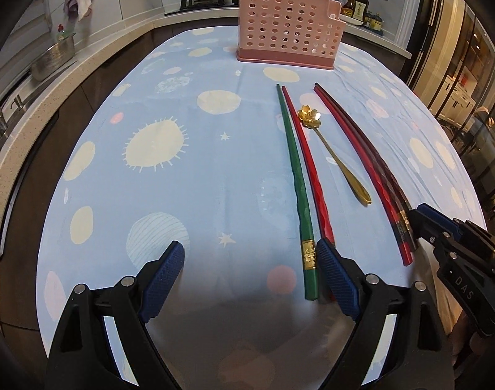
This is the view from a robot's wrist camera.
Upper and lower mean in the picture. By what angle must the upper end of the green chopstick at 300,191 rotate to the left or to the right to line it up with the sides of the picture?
Turn it right by 9°.

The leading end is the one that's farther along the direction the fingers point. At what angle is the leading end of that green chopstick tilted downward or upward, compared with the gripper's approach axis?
Up by 44°.

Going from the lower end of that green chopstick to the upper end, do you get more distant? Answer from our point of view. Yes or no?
Yes.

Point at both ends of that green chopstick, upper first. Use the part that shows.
277,84 and 311,300

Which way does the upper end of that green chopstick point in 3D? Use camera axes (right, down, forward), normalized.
x=0.00, y=-0.88, z=0.48

